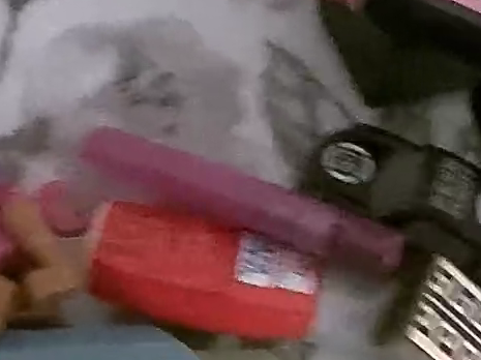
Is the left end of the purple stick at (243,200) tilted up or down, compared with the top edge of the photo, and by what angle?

up by 20 deg

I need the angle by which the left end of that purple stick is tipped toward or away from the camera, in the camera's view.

away by 15 deg

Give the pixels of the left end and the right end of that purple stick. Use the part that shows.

(81,146) and (400,262)

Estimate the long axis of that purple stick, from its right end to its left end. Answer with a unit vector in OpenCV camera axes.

[-0.92, -0.30, 0.26]

